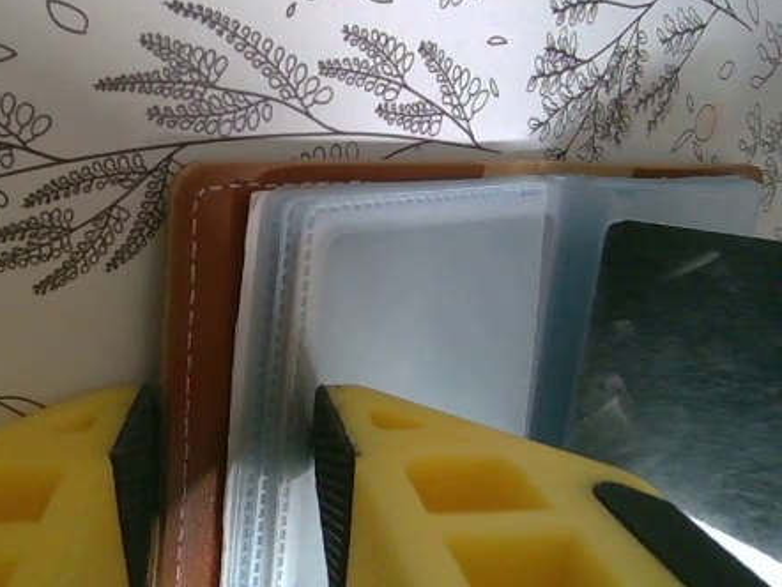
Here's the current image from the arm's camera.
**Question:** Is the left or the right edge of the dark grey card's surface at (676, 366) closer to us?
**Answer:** The right edge.

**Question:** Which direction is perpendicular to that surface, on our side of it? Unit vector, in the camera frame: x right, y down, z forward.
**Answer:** x=-0.71, y=0.05, z=-0.71

